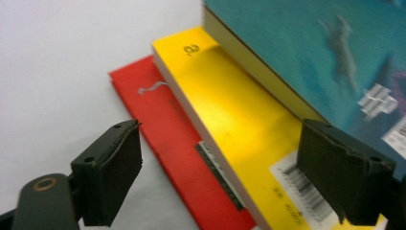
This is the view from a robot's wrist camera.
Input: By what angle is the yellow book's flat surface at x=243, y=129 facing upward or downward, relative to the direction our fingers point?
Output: up by 42 degrees
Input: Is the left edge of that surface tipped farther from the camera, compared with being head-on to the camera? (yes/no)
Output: no
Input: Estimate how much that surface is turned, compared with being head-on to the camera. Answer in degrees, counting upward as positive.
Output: 21
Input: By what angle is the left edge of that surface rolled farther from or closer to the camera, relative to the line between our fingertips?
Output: closer by 5 degrees
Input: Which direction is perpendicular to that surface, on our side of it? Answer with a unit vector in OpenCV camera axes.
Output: x=0.09, y=-0.41, z=-0.91
